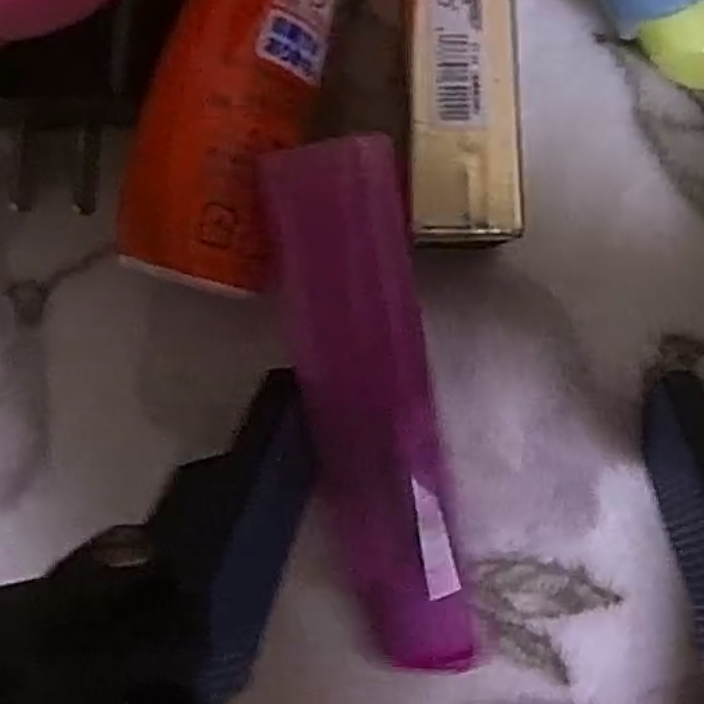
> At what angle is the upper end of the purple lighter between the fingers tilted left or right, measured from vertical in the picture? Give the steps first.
Ends: upper <327, 140>; lower <424, 676>
Result: Left by 10°.
